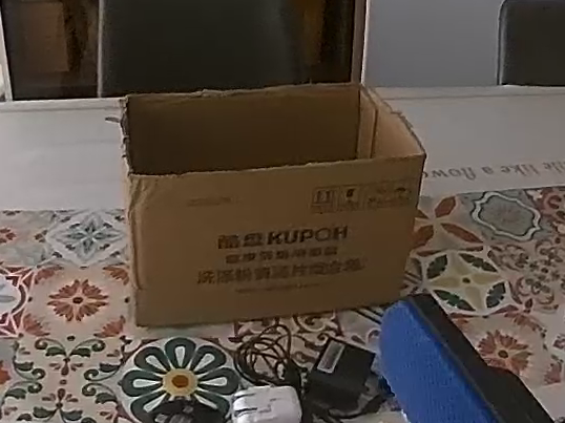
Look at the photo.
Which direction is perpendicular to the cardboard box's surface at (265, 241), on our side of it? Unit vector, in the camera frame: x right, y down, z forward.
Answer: [0.20, 0.57, -0.80]
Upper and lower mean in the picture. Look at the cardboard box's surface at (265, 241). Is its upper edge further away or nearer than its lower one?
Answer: nearer
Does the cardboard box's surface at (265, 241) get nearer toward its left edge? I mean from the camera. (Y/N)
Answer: Y
